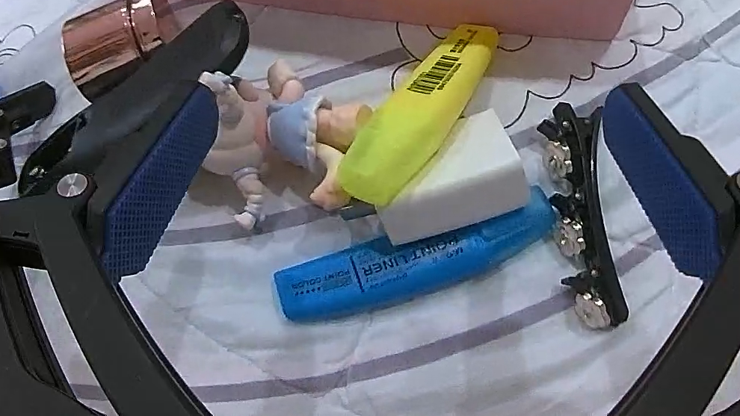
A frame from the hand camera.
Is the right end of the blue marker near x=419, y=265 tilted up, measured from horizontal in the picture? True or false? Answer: true
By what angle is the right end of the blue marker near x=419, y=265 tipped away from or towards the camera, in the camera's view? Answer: towards by 1 degree
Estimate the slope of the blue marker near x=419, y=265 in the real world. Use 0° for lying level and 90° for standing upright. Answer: 2 degrees
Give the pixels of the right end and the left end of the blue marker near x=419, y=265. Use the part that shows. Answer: x=555, y=213 and x=278, y=298
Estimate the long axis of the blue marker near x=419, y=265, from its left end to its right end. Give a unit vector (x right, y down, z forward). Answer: (0.95, -0.29, -0.08)
